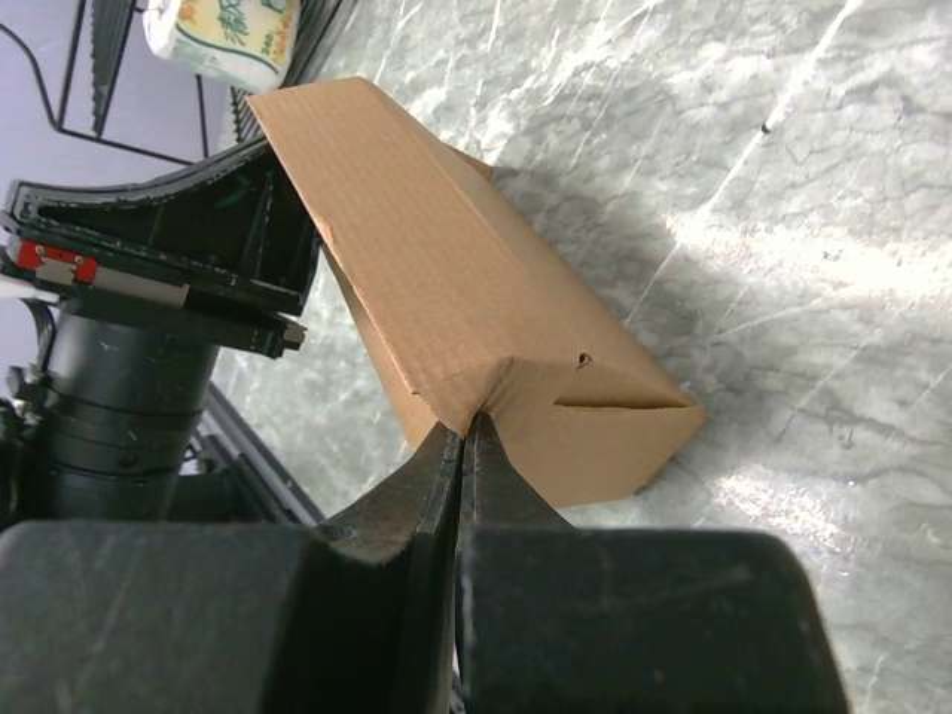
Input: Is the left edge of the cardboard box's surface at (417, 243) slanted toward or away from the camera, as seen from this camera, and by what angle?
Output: toward the camera by 5°
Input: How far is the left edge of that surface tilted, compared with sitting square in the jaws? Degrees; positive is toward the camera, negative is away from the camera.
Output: 7
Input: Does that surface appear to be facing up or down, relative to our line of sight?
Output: up
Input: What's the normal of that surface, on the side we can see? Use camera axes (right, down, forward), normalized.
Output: [0.11, -0.72, -0.69]
